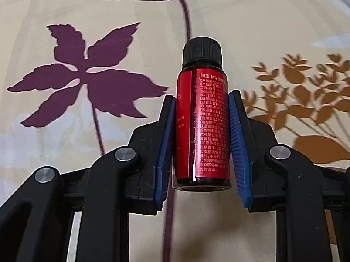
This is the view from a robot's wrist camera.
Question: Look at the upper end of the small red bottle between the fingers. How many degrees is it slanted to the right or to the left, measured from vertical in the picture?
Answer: 0°

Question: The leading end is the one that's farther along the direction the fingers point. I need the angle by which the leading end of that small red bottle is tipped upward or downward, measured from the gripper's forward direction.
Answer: upward by 33°

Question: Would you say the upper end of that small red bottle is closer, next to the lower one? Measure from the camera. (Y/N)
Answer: N

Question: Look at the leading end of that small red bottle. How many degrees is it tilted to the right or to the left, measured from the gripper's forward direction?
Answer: to the right by 1°

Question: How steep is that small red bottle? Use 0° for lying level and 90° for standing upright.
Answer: 4°

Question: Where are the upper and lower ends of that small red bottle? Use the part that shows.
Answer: [201, 37] and [200, 191]

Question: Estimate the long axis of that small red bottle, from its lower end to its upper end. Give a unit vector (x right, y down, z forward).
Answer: x=0.05, y=-0.93, z=0.36

